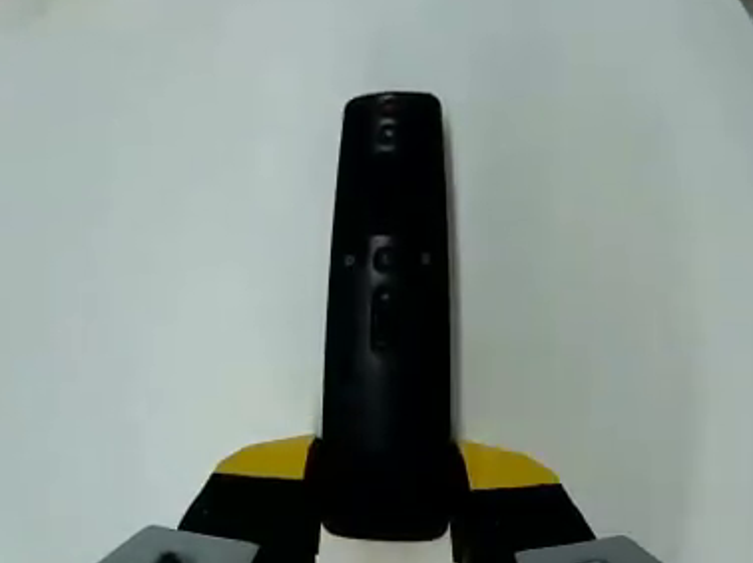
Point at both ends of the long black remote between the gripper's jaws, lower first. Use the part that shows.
(x=386, y=540) and (x=392, y=93)
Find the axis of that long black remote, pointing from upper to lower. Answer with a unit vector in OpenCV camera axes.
x=-0.02, y=0.96, z=-0.27
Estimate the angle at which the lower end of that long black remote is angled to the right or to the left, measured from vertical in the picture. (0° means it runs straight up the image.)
1° to the left
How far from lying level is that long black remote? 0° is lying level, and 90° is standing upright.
2°
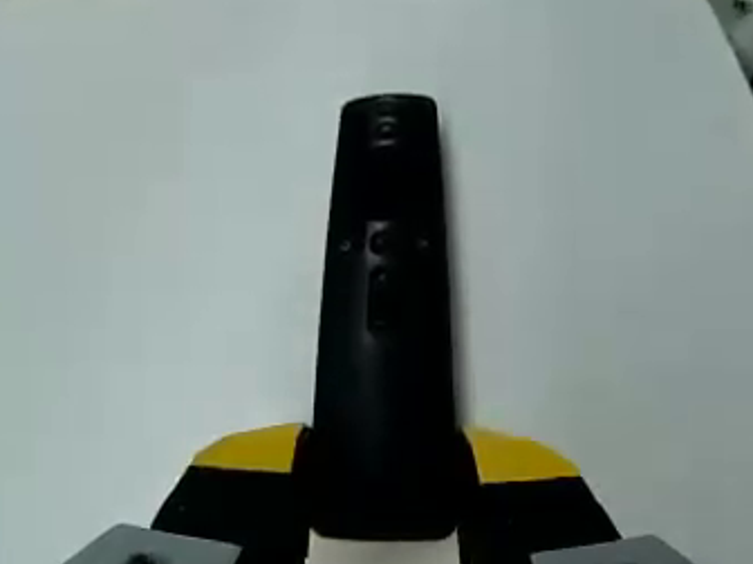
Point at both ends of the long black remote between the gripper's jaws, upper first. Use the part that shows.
(x=393, y=95) and (x=379, y=540)
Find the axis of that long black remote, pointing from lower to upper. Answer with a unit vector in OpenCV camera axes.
x=0.04, y=-0.93, z=0.35
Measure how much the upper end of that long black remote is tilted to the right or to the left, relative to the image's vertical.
2° to the right
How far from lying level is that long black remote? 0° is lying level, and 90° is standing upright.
3°
